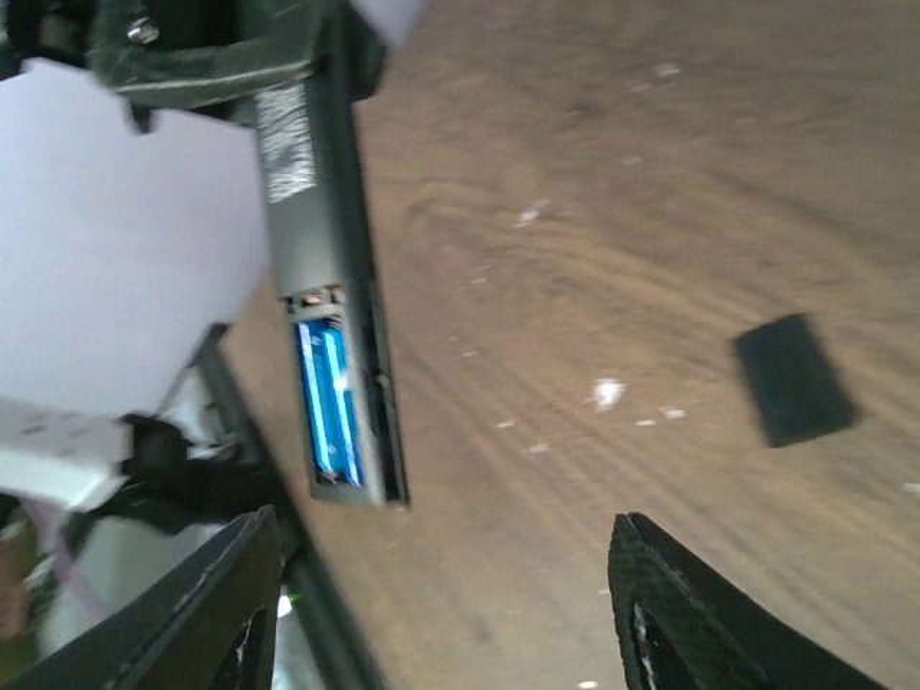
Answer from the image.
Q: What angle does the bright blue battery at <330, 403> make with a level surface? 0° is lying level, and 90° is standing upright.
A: 23 deg
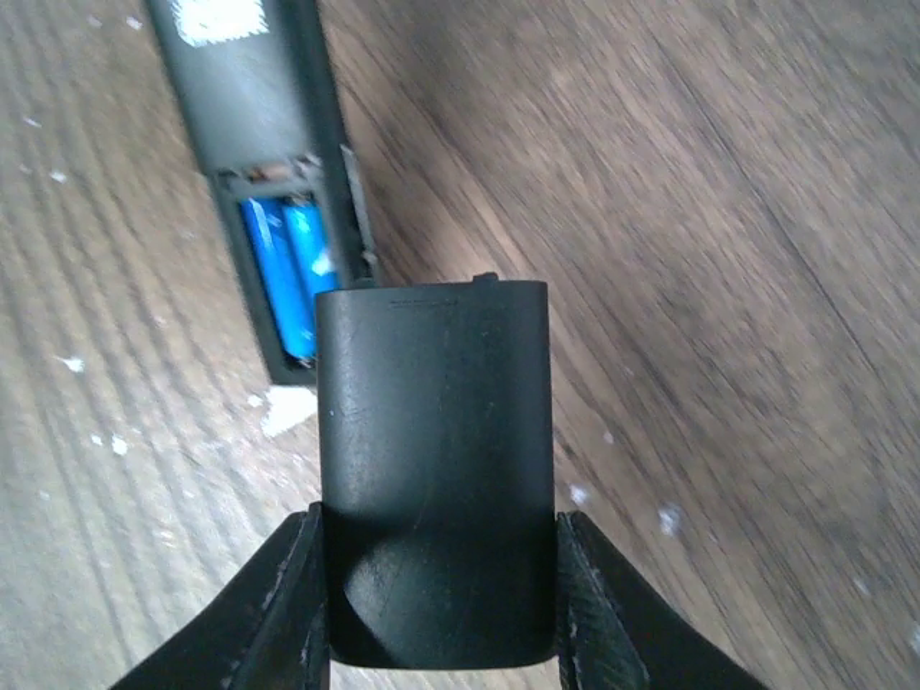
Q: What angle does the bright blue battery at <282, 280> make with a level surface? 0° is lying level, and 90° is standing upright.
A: 29 deg
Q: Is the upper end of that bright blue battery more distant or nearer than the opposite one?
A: nearer
